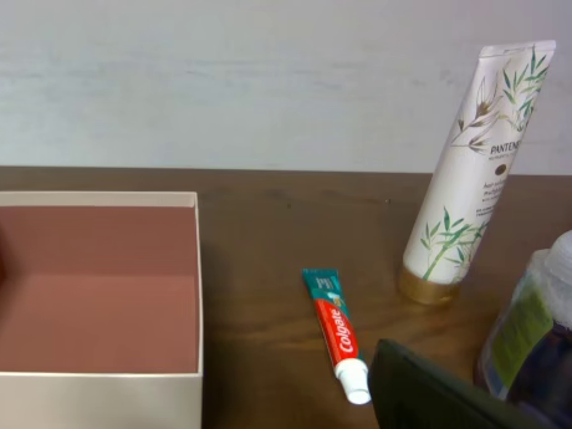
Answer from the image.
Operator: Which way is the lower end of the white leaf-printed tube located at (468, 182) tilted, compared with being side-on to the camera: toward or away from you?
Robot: away
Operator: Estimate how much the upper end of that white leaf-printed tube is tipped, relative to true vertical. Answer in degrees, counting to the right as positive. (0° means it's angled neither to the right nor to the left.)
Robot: 0
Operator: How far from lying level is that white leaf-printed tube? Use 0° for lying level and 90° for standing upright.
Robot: 90°
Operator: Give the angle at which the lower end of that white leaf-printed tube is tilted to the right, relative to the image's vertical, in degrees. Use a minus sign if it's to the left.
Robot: -22
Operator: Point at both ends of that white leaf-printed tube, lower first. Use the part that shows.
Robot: (420, 301) and (526, 40)
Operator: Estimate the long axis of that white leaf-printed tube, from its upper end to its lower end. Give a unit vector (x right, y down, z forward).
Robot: x=-0.13, y=0.87, z=0.47
